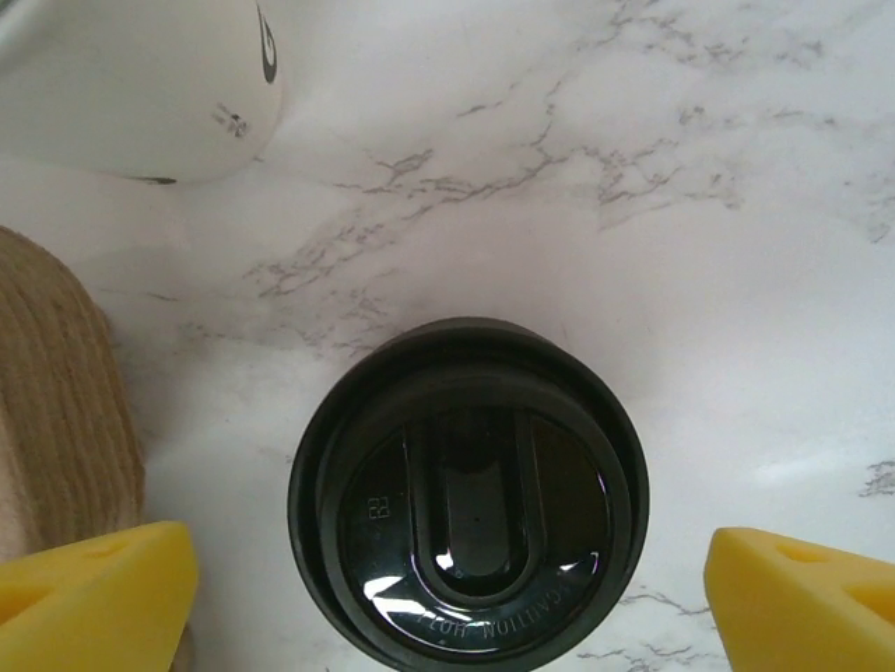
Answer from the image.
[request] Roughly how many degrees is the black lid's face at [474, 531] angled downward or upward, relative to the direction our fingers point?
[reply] upward by 22°
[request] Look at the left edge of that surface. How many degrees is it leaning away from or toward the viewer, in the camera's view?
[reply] toward the viewer by 5°
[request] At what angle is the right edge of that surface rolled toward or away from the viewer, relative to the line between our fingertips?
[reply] away from the viewer by 2°
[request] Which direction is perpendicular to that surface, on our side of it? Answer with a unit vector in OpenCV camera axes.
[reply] (0.03, 0.06, -1.00)
